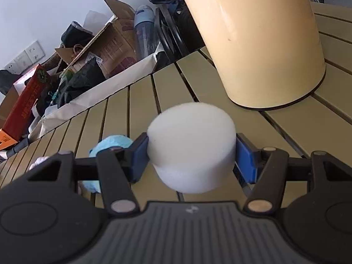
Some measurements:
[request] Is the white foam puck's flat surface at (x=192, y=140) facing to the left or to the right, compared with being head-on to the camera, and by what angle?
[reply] 7 degrees left
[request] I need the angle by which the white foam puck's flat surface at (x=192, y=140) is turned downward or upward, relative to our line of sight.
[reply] 32 degrees up
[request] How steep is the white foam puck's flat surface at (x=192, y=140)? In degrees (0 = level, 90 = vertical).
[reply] 24 degrees
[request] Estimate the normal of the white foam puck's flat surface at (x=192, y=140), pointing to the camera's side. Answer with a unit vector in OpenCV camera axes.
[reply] x=-0.16, y=-0.56, z=-0.81
